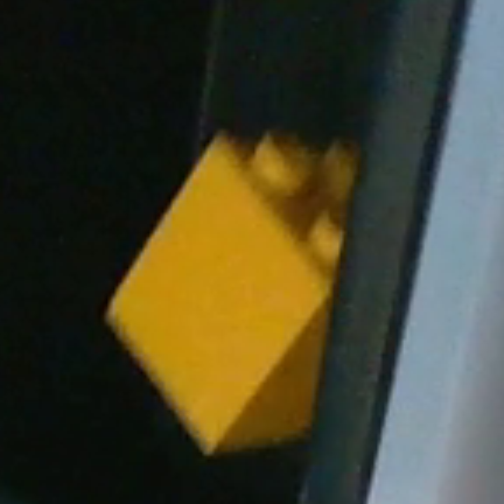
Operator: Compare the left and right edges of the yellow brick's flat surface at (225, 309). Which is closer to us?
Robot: the right edge
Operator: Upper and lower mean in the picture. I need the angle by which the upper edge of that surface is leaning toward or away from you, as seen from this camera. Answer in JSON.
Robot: {"direction": "toward", "degrees": 4}
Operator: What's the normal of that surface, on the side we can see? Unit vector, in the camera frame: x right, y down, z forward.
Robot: (-0.64, 0.02, -0.77)
